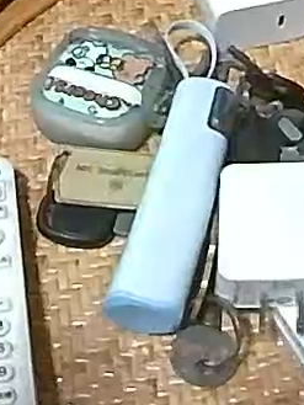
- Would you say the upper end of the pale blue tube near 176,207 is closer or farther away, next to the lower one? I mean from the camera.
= farther away
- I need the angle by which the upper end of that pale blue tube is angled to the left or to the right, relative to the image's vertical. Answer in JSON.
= {"direction": "right", "degrees": 16}
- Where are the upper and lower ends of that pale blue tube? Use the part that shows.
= 210,78 and 138,333
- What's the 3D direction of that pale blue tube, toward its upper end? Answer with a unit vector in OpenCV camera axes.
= (0.24, -0.83, 0.50)
